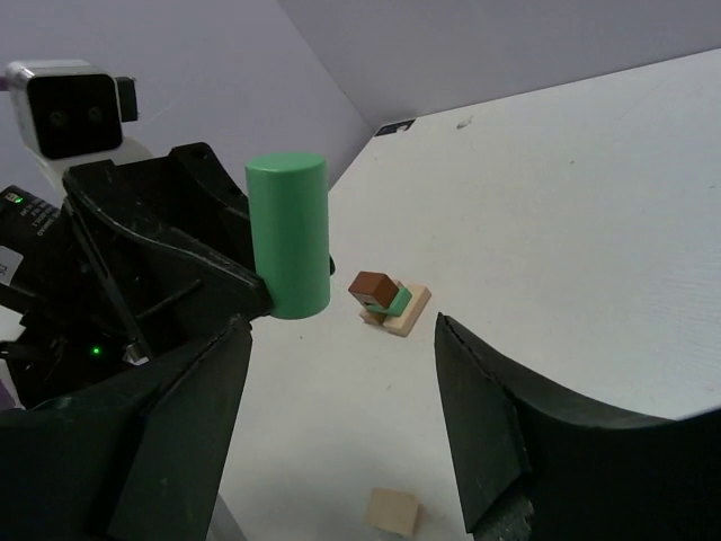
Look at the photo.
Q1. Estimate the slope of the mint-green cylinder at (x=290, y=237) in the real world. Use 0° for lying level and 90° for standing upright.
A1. 54°

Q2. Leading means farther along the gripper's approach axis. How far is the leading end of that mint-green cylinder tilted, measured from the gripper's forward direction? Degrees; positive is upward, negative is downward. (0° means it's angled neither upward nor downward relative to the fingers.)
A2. 65

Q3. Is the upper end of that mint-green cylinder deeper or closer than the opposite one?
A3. closer

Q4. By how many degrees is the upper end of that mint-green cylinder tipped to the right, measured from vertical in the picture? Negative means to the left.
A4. -7

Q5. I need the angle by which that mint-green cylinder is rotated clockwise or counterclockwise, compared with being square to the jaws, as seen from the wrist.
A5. 3° CCW

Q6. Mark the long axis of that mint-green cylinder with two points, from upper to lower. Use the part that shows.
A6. (x=280, y=153) and (x=299, y=318)

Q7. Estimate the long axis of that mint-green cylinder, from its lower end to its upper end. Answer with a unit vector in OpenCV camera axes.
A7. x=-0.04, y=-0.91, z=-0.42

